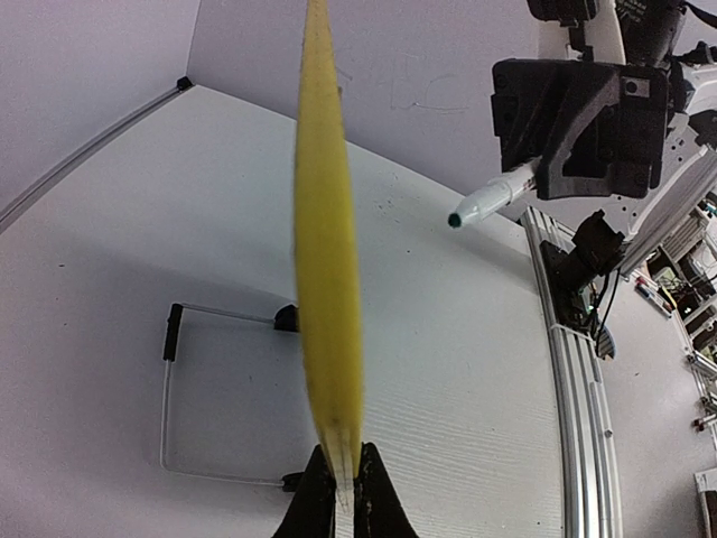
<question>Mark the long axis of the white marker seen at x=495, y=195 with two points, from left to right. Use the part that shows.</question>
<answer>x=448, y=223 and x=542, y=166</answer>
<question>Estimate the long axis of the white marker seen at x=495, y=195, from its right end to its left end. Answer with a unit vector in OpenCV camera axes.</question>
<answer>x=-0.73, y=0.42, z=-0.54</answer>
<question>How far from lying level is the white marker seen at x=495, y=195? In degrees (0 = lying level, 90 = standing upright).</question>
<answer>9 deg</answer>
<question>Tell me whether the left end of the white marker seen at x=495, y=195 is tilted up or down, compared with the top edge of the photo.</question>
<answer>down</answer>
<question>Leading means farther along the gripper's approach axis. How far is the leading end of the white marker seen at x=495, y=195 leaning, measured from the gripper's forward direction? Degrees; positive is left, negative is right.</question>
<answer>-49</answer>
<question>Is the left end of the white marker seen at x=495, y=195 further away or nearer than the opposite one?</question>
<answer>nearer</answer>
